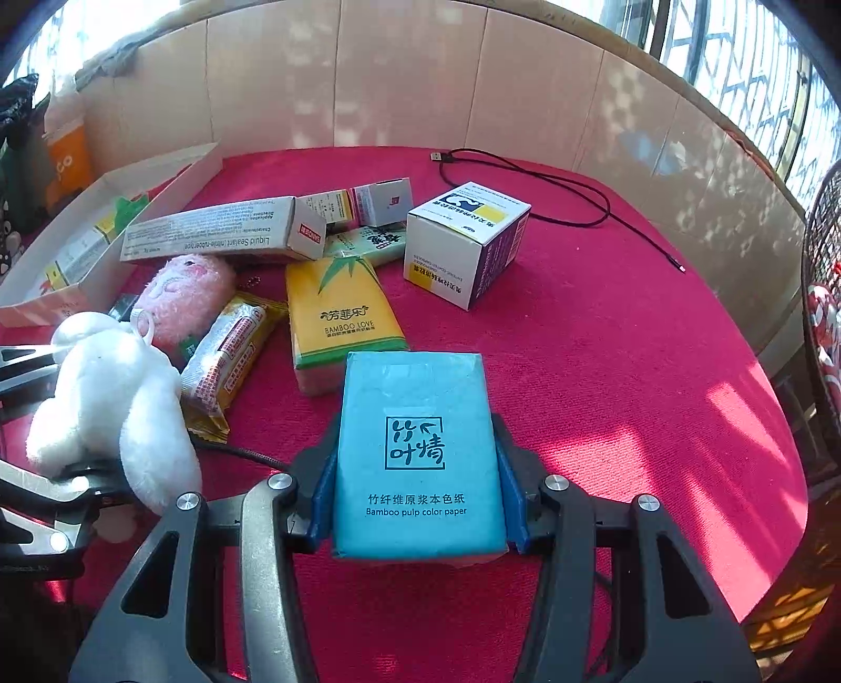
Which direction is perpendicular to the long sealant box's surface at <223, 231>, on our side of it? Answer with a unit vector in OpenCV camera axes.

[-0.13, 0.05, -0.99]

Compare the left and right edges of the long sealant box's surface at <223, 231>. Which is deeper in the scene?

left

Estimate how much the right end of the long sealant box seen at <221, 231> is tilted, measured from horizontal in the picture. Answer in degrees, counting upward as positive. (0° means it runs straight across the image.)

5

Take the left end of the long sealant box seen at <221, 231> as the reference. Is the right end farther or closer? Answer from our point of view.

closer

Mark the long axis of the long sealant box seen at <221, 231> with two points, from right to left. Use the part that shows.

<326, 226> and <120, 245>

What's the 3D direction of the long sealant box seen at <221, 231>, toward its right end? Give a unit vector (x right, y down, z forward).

[0.99, 0.11, -0.11]

